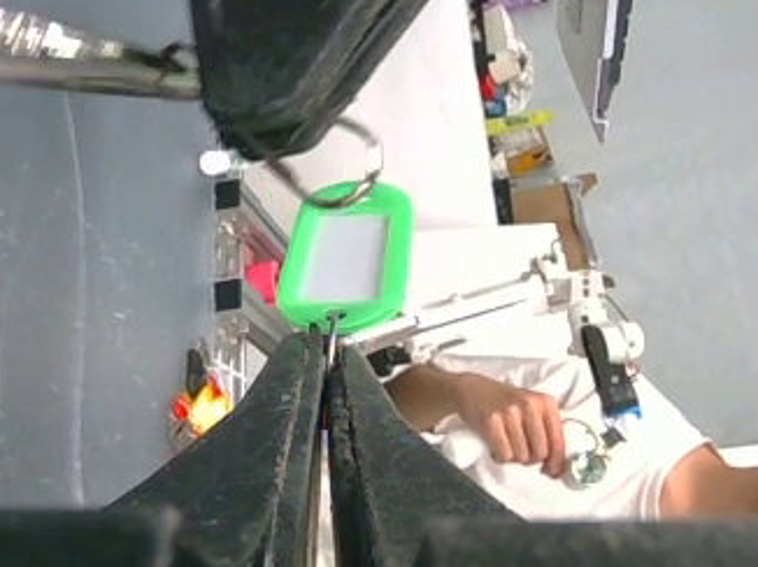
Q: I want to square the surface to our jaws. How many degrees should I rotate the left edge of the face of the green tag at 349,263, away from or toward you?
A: turn it 1° toward me
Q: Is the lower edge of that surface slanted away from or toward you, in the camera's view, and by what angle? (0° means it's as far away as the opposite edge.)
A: 49° toward me
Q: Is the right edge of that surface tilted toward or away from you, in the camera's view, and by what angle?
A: 0°
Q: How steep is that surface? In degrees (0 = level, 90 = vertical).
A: 74°
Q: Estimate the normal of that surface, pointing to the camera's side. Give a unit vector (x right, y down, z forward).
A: [0.02, -0.74, -0.67]
